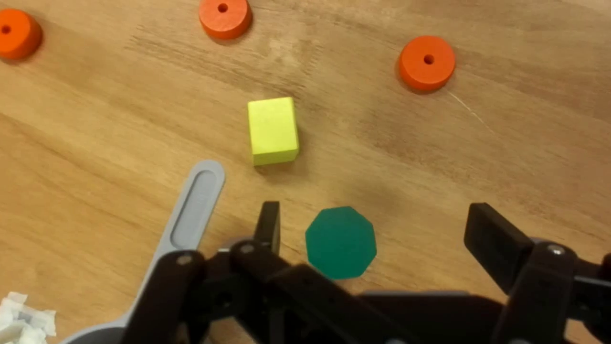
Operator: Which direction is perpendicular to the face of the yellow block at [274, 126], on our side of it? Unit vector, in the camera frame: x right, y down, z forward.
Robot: (-0.04, -0.19, -0.98)
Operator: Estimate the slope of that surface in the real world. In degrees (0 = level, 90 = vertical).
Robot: 1 deg
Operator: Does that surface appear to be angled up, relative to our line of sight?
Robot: yes
